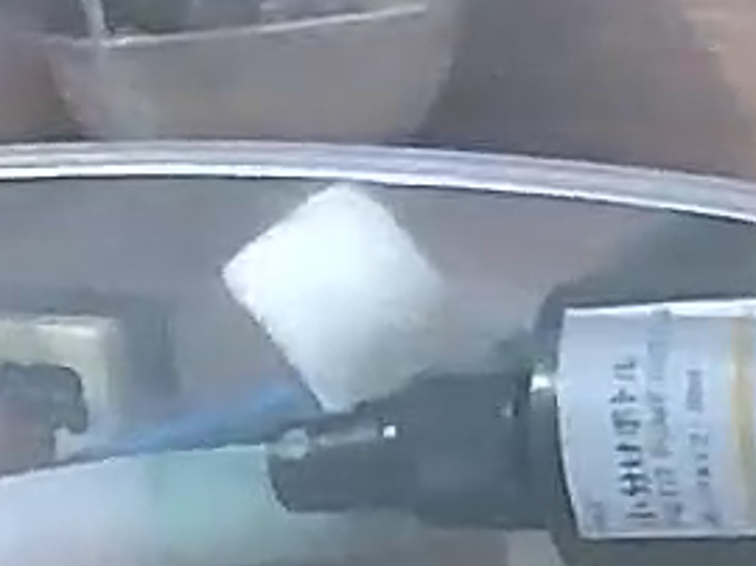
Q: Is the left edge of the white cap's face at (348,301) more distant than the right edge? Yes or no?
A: yes
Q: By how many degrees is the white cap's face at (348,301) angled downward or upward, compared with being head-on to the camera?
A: down by 27 degrees
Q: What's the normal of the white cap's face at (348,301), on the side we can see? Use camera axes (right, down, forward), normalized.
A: [-0.35, 0.42, -0.84]
